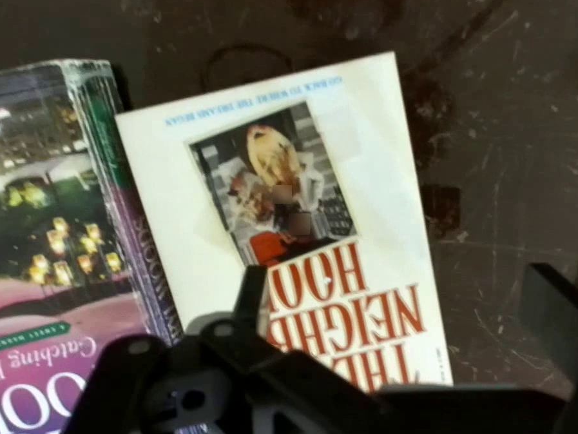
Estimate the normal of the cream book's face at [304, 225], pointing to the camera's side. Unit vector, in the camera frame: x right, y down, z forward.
(0.05, 0.23, -0.97)
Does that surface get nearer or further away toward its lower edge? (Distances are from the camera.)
Further away.
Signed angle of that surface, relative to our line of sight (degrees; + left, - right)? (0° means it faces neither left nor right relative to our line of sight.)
-5
